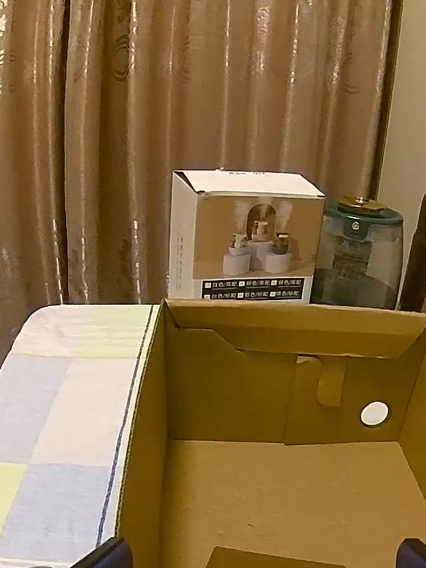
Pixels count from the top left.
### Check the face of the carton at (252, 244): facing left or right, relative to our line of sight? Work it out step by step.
Normal (right, down, forward): (0.23, 0.36, -0.90)
Result: right

